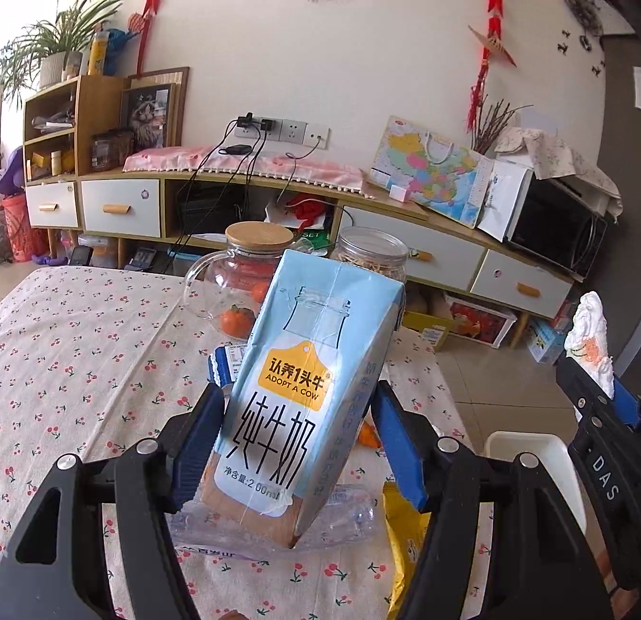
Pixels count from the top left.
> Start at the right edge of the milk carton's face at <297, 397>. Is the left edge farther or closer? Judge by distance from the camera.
farther
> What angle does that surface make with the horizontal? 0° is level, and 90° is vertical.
44°
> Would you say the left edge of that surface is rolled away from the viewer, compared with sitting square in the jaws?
yes
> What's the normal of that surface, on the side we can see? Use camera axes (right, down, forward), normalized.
(-0.20, -0.27, -0.94)
